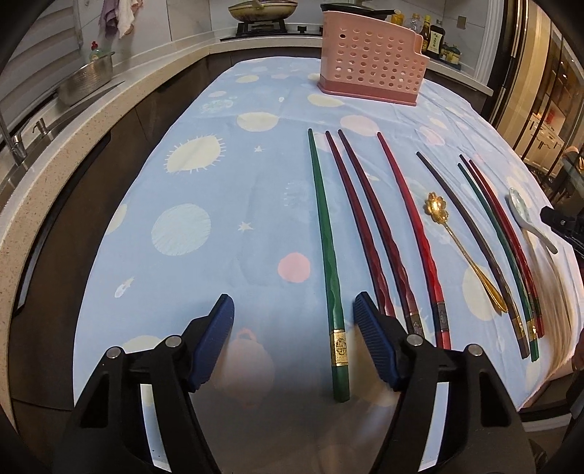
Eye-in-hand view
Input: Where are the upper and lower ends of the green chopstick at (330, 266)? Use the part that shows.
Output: (309, 128) and (341, 402)
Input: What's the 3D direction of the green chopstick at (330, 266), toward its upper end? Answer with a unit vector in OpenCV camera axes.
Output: (-0.02, -0.83, 0.56)
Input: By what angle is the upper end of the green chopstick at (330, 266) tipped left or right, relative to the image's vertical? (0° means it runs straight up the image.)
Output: 7 degrees left
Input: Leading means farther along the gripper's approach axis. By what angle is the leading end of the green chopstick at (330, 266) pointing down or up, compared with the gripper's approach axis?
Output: 40 degrees up
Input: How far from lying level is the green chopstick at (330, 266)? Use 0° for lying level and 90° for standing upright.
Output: 1 degree
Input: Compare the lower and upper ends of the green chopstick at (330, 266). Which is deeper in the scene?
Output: the upper end
